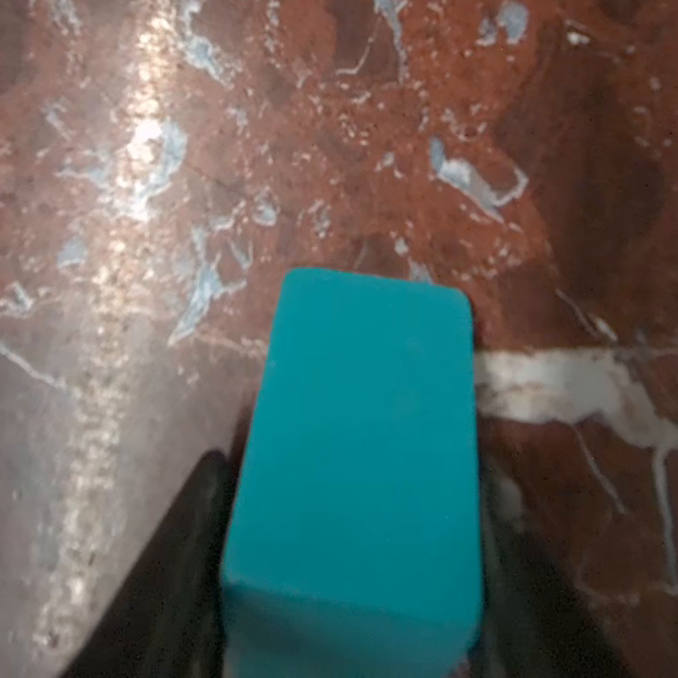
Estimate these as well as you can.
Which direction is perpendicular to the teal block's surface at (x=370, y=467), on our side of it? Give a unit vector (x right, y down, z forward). (0.04, -0.50, -0.86)
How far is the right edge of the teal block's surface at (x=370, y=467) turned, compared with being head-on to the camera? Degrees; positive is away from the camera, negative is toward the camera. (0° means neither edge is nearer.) 5
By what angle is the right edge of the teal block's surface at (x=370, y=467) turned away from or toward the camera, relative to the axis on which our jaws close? Away by 2°.
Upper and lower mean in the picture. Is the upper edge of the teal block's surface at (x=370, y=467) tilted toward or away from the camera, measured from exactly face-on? Away.
